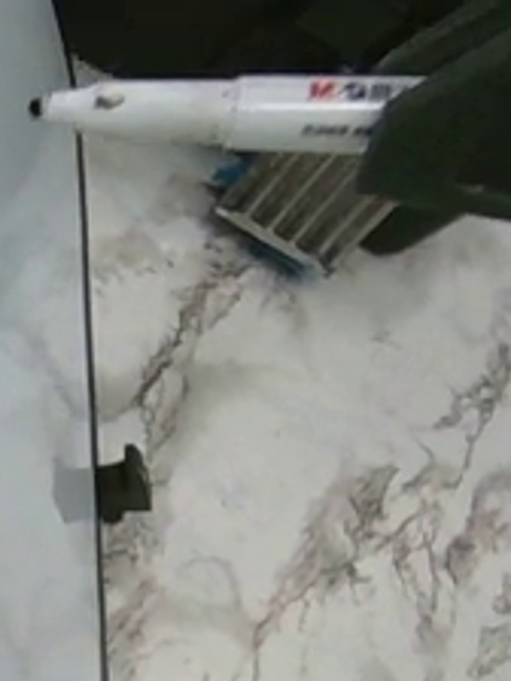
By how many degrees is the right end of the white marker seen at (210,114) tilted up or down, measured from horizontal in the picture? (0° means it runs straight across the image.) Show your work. Ends: right (405,120); left (31,107)
Result: down by 2 deg
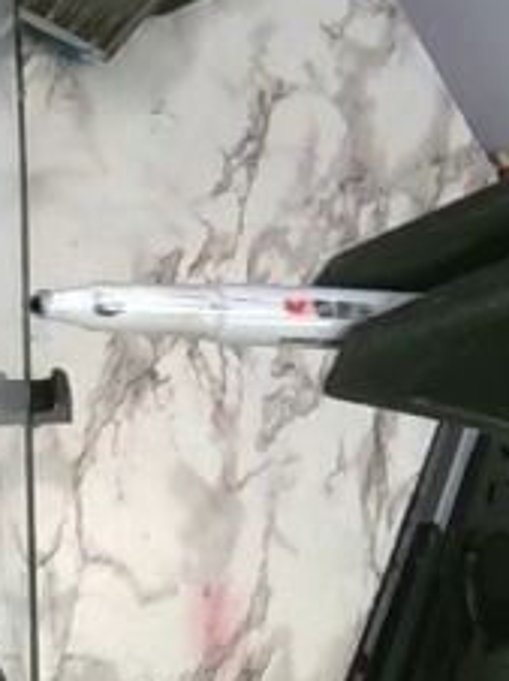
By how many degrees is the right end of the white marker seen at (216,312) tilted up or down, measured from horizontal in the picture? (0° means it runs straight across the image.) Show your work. Ends: right (412,319); left (31,306)
Result: down by 2 deg
